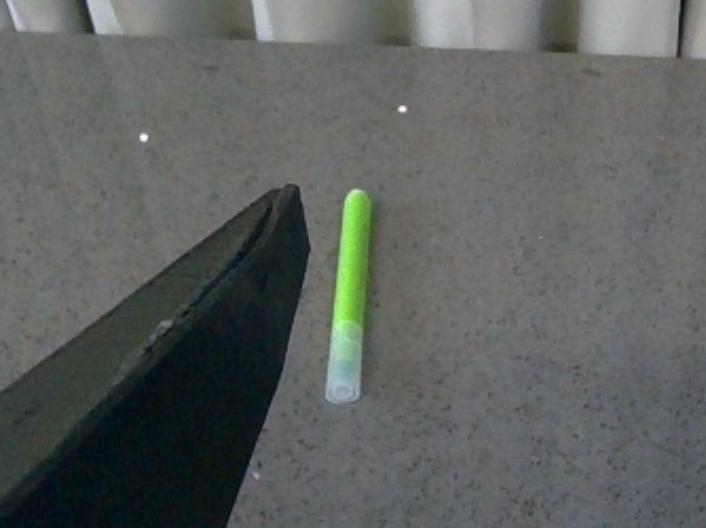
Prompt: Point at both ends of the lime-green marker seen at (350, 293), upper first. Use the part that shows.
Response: (358, 190) and (341, 402)

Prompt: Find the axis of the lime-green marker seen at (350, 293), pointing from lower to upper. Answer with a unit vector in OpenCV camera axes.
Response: (0.04, -0.73, 0.68)

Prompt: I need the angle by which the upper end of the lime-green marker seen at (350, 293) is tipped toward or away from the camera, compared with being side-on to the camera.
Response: Away from the camera by 42°

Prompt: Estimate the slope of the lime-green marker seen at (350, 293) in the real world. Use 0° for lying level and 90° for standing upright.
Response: 2°

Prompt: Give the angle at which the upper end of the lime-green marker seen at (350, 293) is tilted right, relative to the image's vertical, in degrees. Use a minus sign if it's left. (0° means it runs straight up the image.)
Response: 5

